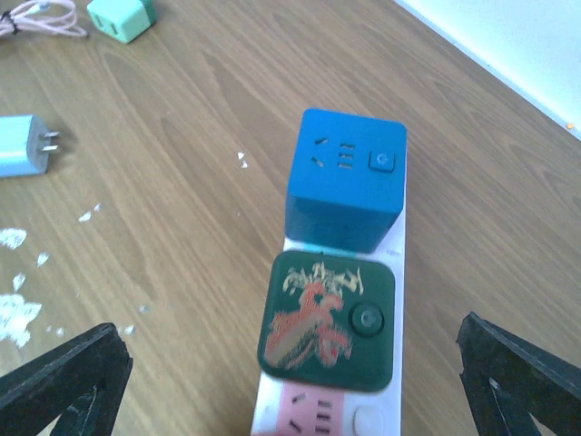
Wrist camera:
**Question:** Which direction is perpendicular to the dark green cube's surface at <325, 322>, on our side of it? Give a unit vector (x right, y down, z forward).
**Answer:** [0.02, -0.43, -0.90]

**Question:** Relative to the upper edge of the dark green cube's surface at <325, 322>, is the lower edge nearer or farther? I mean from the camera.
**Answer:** nearer

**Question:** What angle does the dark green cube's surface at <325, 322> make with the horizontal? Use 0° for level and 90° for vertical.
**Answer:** 3°

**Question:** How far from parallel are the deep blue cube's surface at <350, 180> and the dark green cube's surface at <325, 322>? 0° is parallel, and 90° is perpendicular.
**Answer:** 2°

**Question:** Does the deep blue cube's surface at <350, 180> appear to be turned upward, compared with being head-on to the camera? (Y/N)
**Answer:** Y

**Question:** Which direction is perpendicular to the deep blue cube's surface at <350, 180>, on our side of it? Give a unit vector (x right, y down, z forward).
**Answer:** [0.06, -0.41, -0.91]

